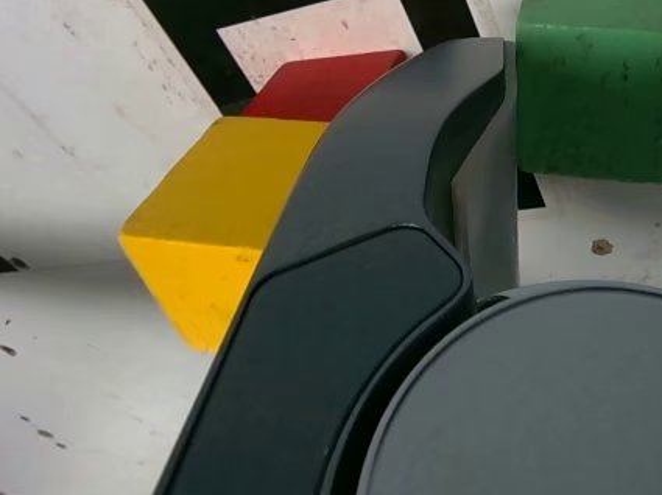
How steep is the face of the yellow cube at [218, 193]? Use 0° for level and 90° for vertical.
88°
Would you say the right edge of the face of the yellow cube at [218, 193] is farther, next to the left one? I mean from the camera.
no
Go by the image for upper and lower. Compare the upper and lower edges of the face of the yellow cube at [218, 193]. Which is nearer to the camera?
the lower edge
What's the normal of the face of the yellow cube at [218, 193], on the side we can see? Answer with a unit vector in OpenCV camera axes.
[-0.27, -0.63, -0.73]
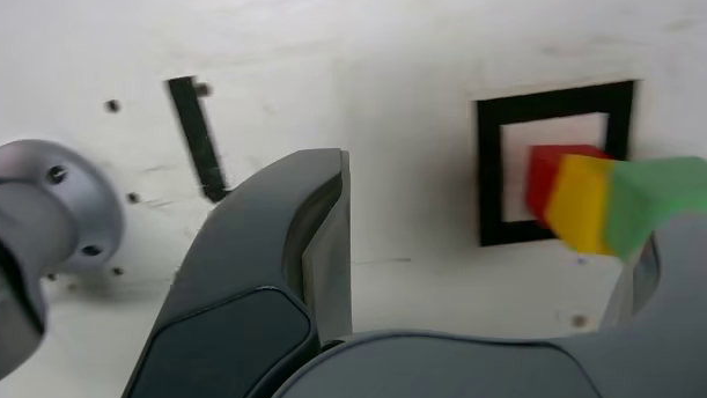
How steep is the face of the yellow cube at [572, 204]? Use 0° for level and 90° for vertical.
87°
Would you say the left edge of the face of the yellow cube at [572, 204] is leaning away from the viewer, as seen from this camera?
yes
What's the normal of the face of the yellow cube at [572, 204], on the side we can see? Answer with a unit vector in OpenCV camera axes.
[-1.00, 0.00, -0.03]
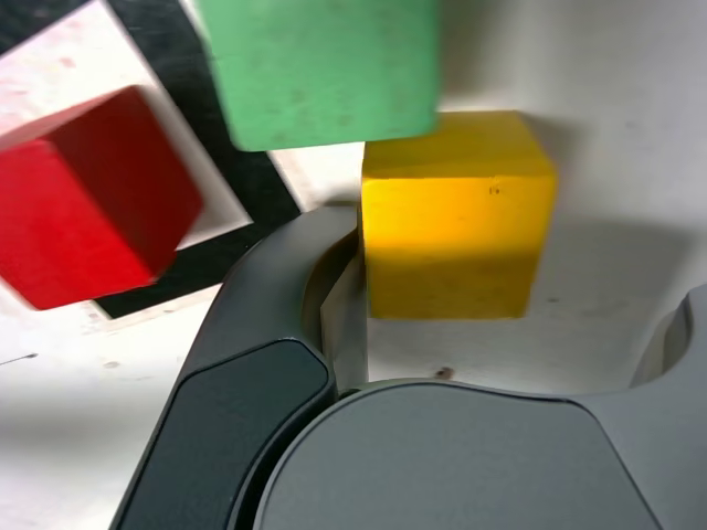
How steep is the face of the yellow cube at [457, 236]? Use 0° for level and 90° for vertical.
5°
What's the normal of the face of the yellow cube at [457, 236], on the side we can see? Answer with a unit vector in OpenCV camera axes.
[-0.09, 0.55, -0.83]
